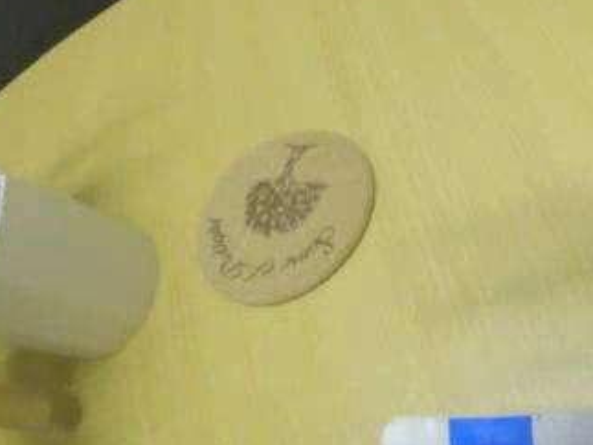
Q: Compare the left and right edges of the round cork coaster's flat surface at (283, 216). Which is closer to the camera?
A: the right edge
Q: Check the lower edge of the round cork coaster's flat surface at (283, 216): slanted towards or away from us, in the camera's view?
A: towards us
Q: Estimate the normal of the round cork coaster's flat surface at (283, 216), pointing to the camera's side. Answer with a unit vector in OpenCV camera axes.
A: x=-0.50, y=-0.44, z=-0.74
